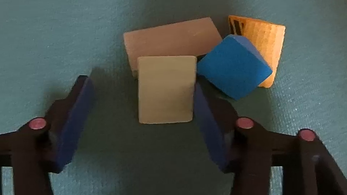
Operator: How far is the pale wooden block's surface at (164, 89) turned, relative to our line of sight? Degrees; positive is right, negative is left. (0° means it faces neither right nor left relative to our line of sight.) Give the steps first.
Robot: Normal (right, down, forward): (0.05, 0.33, -0.94)
Result: 1
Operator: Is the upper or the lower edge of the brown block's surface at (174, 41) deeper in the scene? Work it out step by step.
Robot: Normal (right, down, forward): (0.13, -0.33, -0.94)
Result: upper
